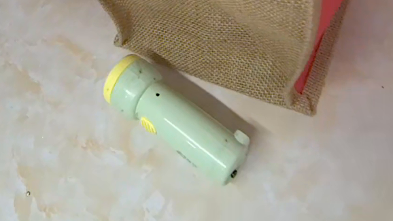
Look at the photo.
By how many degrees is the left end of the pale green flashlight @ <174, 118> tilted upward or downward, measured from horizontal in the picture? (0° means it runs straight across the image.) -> 39 degrees upward
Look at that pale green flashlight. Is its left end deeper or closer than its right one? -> deeper
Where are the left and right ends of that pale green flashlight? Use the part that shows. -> <113, 67> and <238, 170>
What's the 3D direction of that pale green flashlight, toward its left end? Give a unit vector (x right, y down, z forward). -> [-0.78, -0.57, 0.25]
